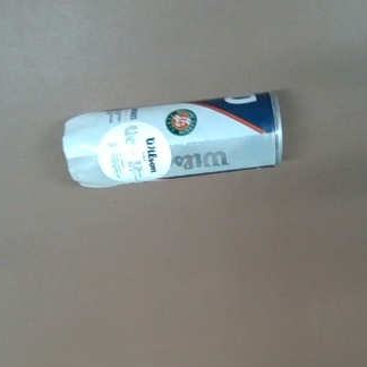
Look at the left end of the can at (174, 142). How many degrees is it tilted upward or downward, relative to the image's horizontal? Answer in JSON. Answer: {"direction": "down", "degrees": 9}
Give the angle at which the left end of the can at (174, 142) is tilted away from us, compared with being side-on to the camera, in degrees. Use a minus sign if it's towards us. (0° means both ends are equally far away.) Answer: 4
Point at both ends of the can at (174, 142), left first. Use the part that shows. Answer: (65, 158) and (281, 126)
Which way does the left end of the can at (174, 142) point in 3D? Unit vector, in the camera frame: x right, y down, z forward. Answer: [-0.99, 0.15, 0.06]
